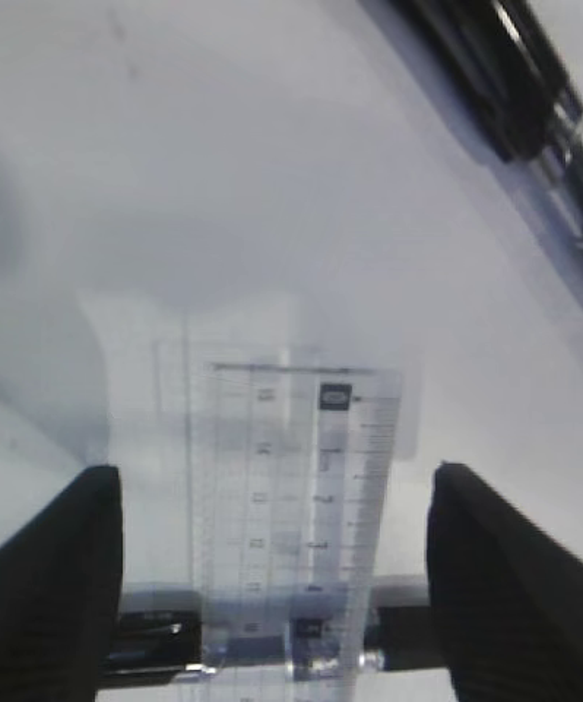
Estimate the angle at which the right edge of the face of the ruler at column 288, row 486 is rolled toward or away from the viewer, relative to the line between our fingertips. away from the viewer by 1°
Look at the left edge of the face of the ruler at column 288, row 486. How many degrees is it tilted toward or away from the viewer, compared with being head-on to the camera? toward the viewer by 3°
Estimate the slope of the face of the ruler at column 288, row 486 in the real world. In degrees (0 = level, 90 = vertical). 0°
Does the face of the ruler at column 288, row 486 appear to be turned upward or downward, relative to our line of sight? downward
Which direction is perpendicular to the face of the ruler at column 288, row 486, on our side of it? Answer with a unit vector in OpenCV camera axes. [0.06, 0.37, -0.93]
